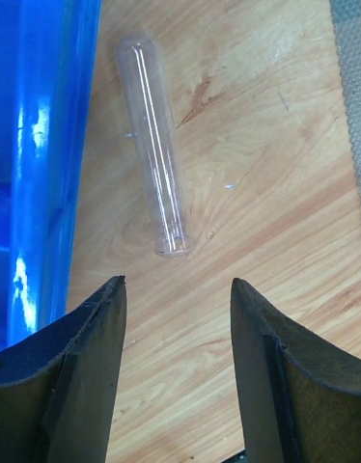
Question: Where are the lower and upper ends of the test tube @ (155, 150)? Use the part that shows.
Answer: (175, 256) and (132, 32)

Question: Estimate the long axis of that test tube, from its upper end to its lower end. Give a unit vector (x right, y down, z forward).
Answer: (0.16, 0.90, 0.40)

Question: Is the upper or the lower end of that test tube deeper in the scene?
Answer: Lower.

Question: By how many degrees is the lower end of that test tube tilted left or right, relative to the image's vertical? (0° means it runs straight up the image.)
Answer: Right by 11°.

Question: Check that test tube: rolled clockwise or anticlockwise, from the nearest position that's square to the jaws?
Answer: Anticlockwise.

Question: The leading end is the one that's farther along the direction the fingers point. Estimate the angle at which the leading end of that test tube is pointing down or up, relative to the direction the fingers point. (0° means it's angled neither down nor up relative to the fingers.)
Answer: Up by 63°.

